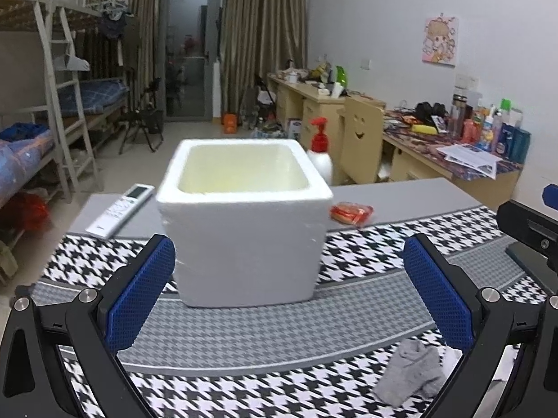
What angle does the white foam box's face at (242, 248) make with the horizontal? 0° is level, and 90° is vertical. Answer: 90 degrees
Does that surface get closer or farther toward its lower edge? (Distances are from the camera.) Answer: farther
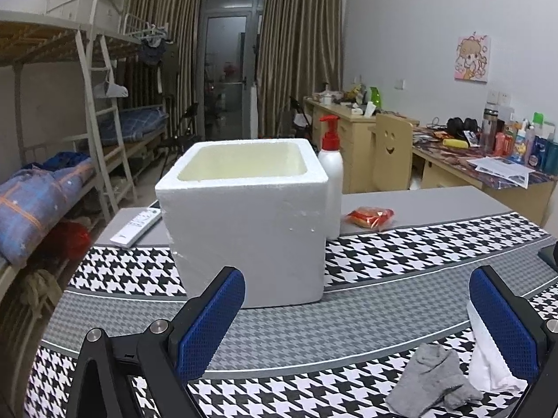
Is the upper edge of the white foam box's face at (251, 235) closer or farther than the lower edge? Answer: closer
